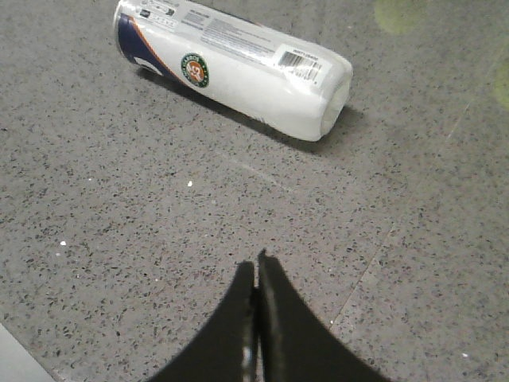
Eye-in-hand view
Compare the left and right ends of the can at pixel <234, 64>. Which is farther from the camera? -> Left
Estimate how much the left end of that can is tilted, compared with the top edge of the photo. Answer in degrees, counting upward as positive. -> 22
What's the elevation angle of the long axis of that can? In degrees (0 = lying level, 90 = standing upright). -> 1°
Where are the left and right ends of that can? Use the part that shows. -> <114, 15> and <342, 108>
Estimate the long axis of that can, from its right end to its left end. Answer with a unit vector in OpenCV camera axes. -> [-0.85, -0.44, 0.29]
